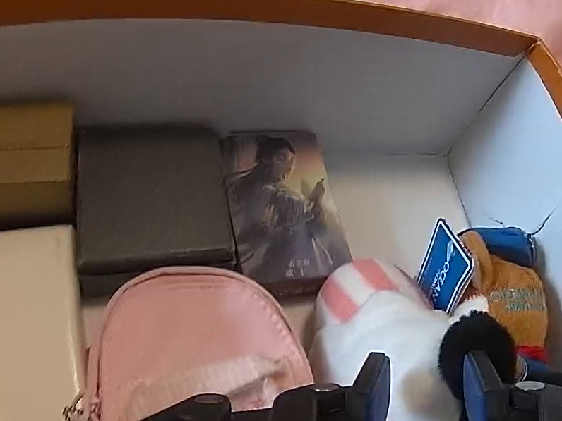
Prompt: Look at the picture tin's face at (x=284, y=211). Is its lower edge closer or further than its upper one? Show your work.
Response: Normal (right, down, forward): (0.23, -0.50, -0.83)
Result: Closer

